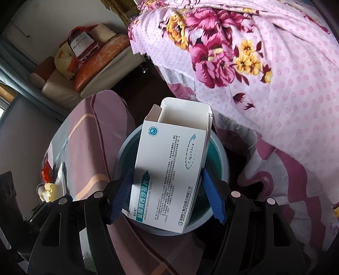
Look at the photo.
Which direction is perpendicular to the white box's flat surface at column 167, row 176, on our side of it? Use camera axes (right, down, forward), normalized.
[-0.15, -0.09, -0.98]

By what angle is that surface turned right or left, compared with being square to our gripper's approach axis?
10 degrees left

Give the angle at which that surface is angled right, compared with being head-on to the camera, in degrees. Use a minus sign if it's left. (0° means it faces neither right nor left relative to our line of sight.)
-10

